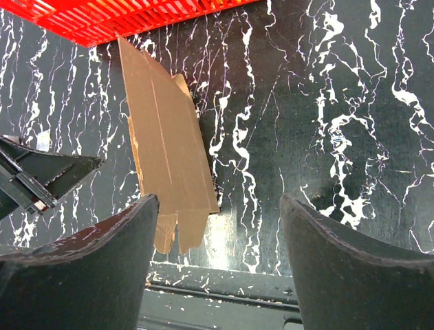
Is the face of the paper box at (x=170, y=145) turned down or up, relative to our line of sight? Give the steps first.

Normal (right, down, forward): (0.92, -0.28, -0.29)
Result: up

